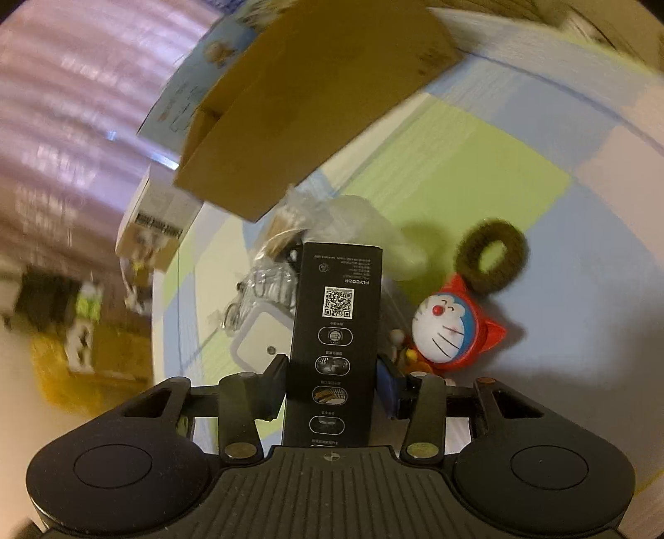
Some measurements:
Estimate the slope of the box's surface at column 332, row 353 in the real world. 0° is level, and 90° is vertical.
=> 40°
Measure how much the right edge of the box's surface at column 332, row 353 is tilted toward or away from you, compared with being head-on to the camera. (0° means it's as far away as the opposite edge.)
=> 2° toward
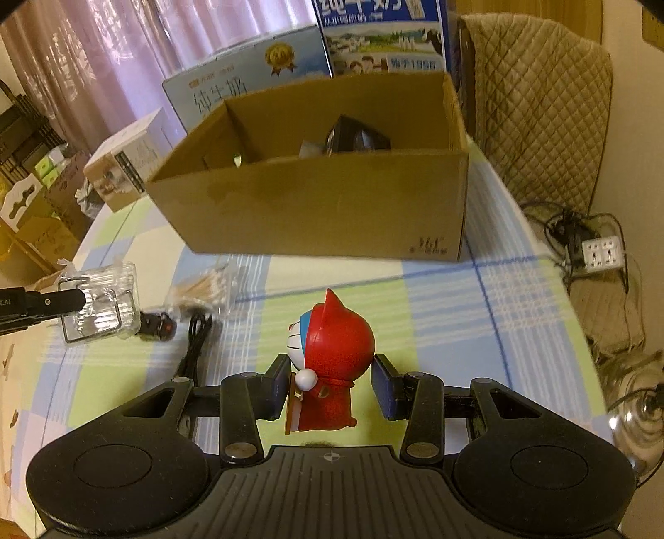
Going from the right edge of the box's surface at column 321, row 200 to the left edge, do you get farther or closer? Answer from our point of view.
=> farther
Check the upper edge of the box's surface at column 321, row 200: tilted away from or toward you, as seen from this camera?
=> toward
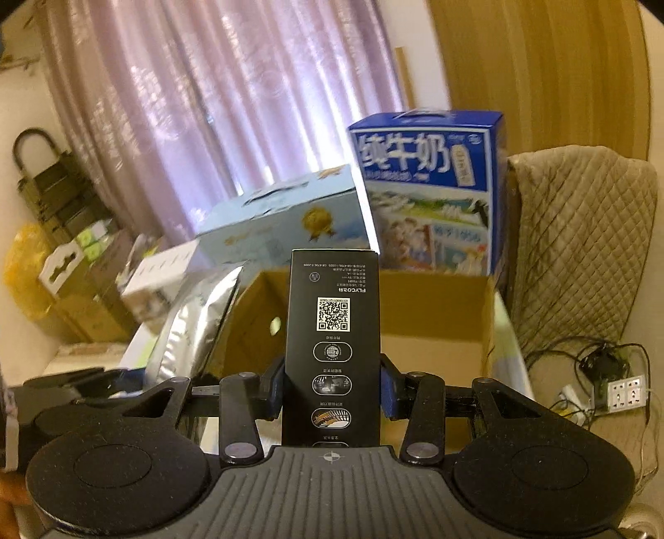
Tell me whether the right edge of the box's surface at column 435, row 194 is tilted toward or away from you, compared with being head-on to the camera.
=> toward
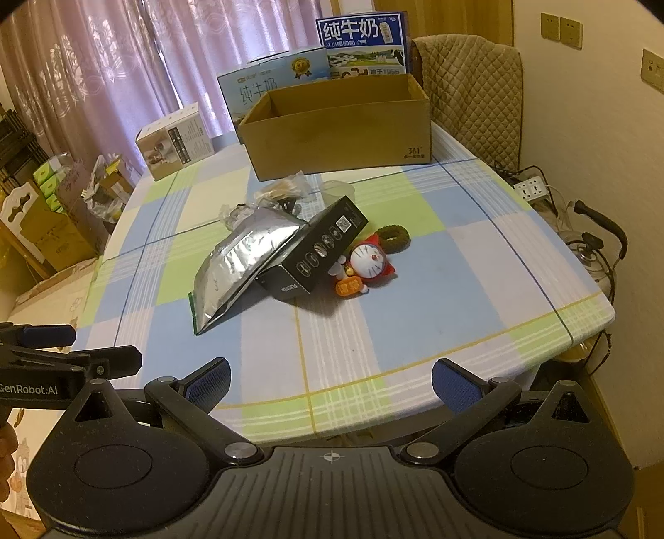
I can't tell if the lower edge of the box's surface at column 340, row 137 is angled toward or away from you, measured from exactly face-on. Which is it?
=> away
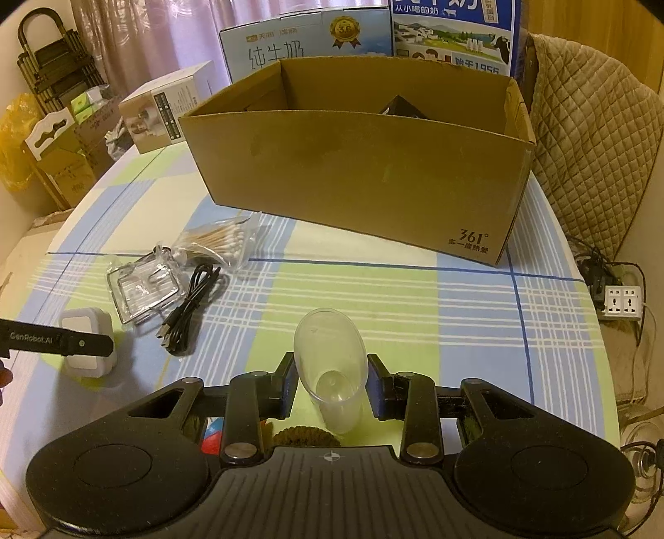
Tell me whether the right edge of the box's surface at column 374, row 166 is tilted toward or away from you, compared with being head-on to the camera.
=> toward
